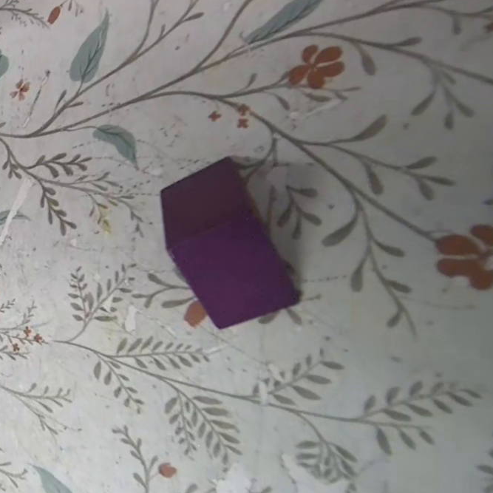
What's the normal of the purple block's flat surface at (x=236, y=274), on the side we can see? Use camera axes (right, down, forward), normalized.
x=0.20, y=0.57, z=-0.80
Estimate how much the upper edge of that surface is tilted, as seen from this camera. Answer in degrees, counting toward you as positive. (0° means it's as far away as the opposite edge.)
38
